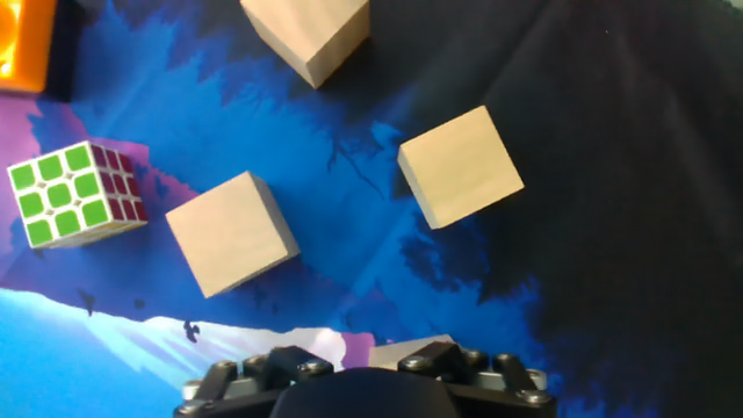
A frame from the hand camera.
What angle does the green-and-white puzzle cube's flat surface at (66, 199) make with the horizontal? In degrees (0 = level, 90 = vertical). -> 2°
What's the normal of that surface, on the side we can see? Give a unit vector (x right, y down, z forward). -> [0.03, -0.03, -1.00]
